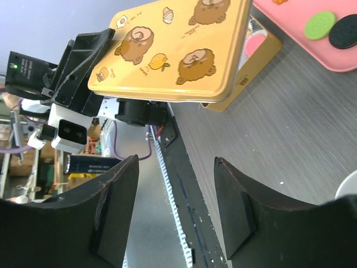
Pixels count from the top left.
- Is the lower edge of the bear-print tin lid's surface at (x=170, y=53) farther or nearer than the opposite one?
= Nearer
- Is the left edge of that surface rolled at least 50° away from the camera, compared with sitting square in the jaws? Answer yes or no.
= No
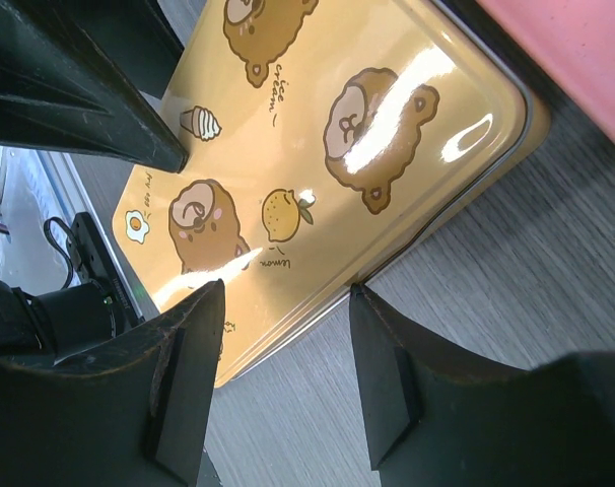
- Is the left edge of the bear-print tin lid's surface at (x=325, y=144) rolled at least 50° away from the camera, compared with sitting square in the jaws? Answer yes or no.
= No
